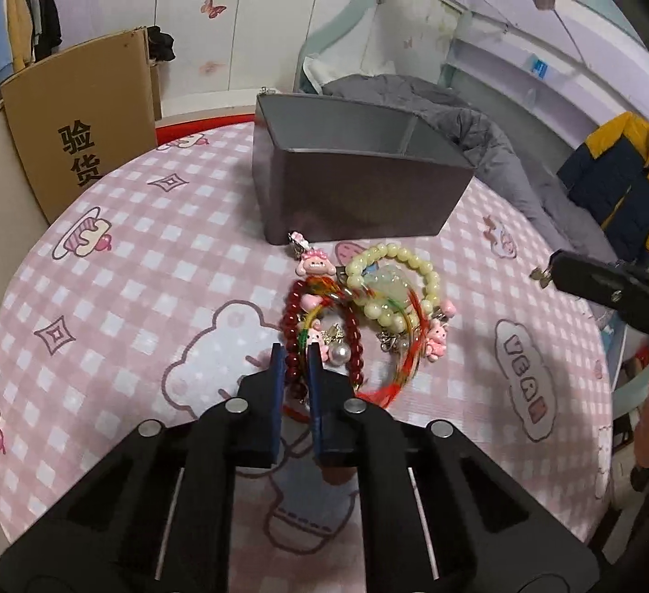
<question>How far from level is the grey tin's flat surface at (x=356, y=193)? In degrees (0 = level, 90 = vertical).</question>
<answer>90 degrees</answer>
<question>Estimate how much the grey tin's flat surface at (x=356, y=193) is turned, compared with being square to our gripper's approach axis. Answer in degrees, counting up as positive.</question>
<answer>-41</answer>
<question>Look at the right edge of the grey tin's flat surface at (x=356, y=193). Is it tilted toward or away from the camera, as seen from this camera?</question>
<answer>Away from the camera</answer>
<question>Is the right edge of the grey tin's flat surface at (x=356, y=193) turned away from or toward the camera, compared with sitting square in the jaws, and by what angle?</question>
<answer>Away from the camera by 13 degrees</answer>
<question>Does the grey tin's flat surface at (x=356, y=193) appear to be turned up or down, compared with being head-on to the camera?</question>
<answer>Down</answer>
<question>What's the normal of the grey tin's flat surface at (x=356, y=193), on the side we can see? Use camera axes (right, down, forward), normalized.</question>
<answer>(0.27, 0.84, -0.47)</answer>
